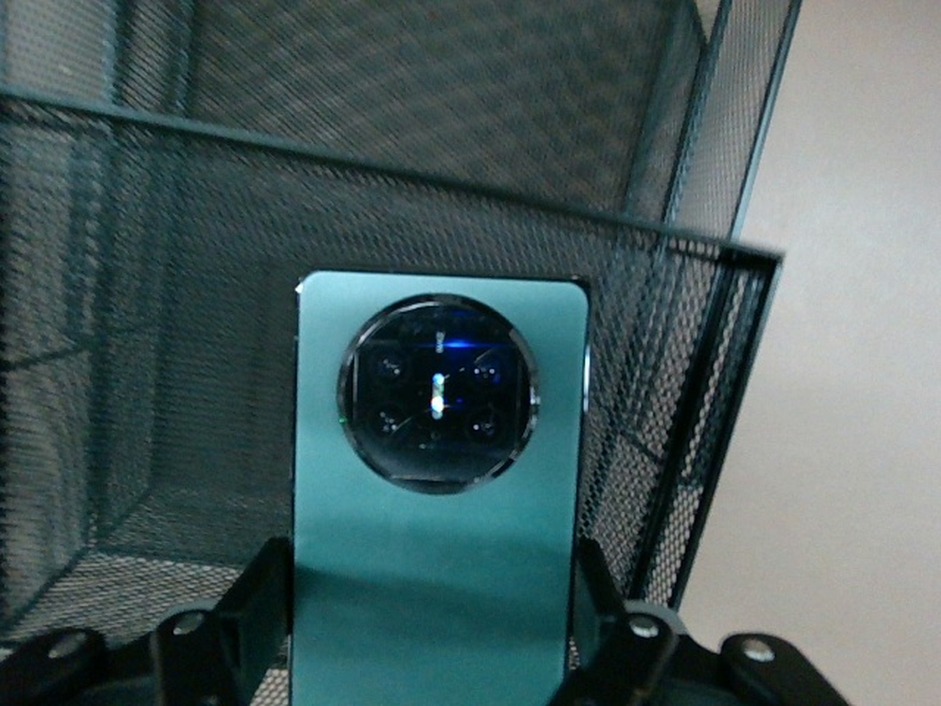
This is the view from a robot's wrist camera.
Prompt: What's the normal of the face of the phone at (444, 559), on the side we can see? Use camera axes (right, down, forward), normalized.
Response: (-0.02, 0.08, -1.00)

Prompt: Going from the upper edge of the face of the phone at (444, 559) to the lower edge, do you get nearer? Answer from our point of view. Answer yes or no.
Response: no

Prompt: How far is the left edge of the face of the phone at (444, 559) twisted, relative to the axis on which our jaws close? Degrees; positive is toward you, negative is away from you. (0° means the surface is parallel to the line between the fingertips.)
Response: -1

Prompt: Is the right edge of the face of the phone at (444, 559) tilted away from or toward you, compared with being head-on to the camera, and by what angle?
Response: toward by 4°

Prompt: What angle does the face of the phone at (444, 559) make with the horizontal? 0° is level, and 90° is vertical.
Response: 10°

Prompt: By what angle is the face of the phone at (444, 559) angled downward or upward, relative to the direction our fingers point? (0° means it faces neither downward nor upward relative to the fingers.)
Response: up by 2°

